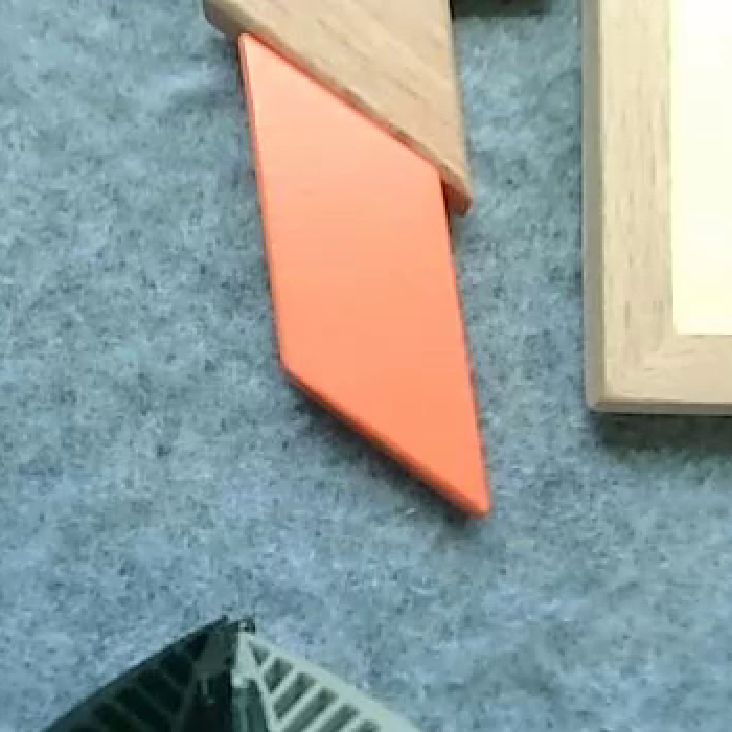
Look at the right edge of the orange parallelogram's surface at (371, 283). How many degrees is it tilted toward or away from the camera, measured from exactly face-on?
Away by 4°.
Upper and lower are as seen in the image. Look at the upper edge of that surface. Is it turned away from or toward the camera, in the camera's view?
Away.
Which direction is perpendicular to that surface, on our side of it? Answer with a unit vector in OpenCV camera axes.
(0.06, -0.21, -0.98)
